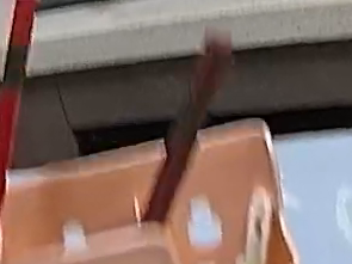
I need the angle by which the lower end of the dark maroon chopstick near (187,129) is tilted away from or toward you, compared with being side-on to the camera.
away by 24°
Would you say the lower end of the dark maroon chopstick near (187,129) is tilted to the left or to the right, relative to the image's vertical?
left
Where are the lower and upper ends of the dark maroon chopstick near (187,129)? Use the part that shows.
(151,224) and (223,35)
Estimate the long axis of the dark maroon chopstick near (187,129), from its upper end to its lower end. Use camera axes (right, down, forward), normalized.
(-0.32, 0.86, 0.41)
